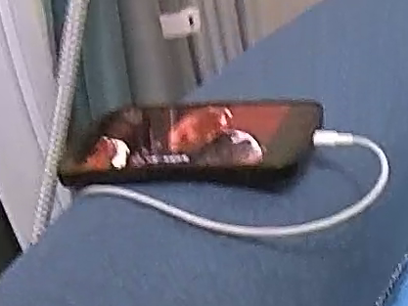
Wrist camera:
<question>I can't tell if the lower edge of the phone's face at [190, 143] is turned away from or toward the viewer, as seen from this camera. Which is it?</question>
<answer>toward</answer>
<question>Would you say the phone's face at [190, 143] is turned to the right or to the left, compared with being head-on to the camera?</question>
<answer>left</answer>
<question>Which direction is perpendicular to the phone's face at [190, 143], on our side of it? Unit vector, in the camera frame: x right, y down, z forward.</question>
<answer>(-0.19, -0.84, -0.50)</answer>
